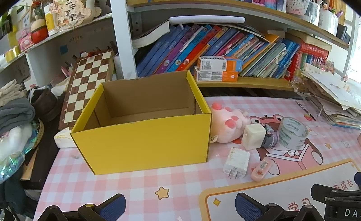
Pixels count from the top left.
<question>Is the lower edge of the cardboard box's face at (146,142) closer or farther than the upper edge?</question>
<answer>Farther</answer>
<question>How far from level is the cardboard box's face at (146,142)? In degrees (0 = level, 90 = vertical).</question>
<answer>90°</answer>
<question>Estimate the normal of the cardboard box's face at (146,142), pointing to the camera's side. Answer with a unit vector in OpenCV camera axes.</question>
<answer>x=0.13, y=0.53, z=-0.84</answer>
